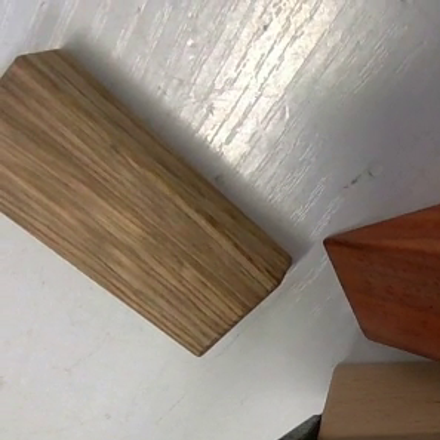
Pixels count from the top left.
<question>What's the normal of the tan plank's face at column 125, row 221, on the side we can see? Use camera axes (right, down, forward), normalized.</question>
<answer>x=-0.29, y=0.34, z=-0.89</answer>
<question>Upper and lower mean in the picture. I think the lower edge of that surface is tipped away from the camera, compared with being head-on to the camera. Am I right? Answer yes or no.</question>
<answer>yes</answer>
